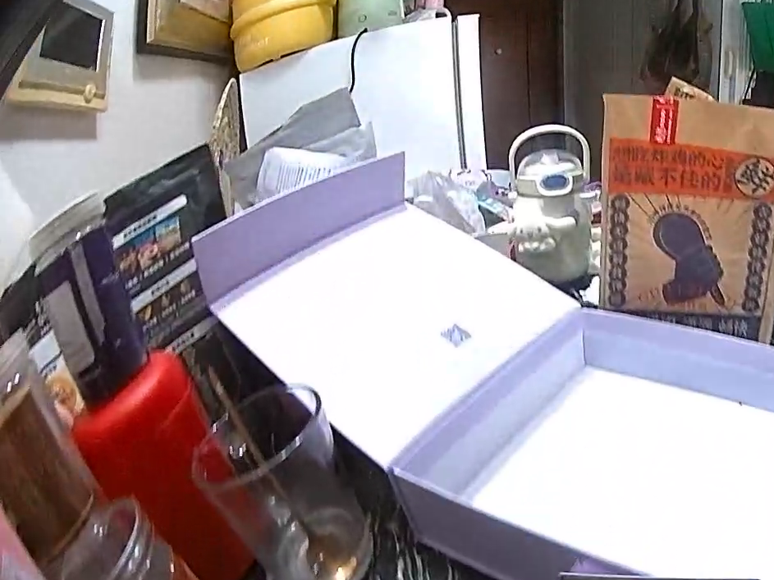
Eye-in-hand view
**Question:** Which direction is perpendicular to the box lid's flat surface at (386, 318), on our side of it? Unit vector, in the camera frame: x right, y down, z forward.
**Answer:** [0.03, -0.79, -0.61]

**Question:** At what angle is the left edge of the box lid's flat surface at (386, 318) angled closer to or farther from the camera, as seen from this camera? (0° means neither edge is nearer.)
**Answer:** closer to the camera by 1 degree

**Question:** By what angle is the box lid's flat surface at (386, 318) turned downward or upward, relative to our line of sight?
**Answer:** upward by 49 degrees

